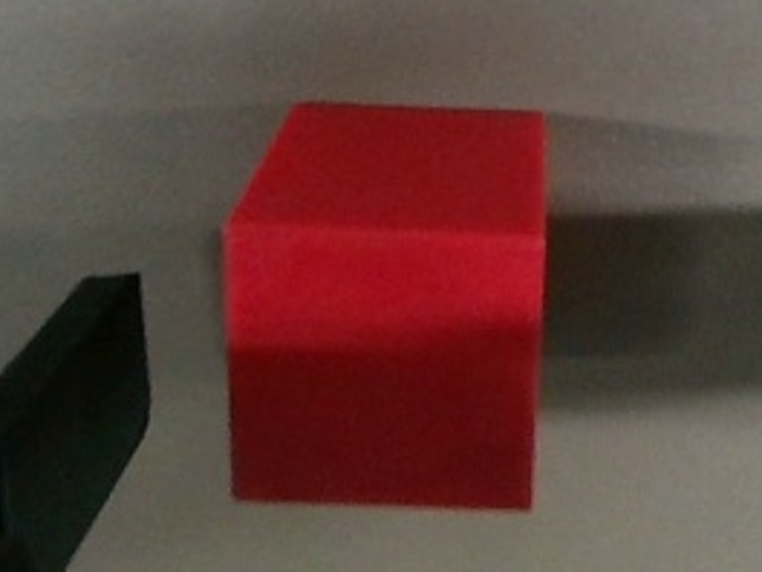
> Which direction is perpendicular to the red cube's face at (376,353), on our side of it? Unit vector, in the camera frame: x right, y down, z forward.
x=-0.16, y=0.49, z=-0.86
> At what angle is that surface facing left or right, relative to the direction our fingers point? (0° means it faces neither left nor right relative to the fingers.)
Left by 2 degrees.
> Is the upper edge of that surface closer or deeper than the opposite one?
Closer.
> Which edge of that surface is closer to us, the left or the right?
Right.
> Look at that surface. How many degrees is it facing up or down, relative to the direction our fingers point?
Down by 3 degrees.
